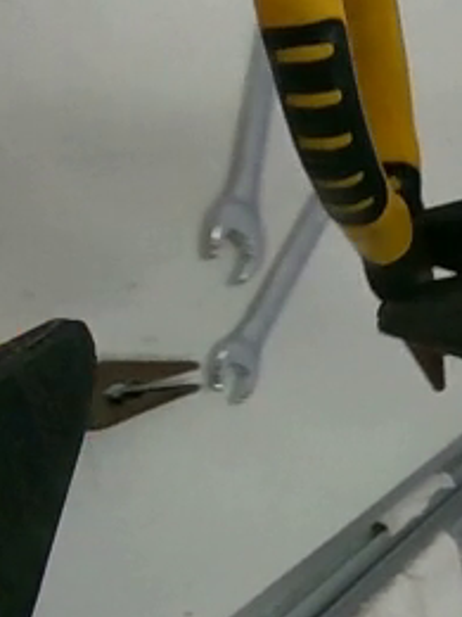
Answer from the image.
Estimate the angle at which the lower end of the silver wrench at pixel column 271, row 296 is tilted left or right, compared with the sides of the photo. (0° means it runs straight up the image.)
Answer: left by 29 deg
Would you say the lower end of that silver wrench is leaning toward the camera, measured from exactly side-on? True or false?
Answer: true
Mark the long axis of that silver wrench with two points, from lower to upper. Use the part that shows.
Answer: column 216, row 395 and column 324, row 201
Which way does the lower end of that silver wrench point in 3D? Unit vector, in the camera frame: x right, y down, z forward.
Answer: [-0.42, 0.73, -0.53]
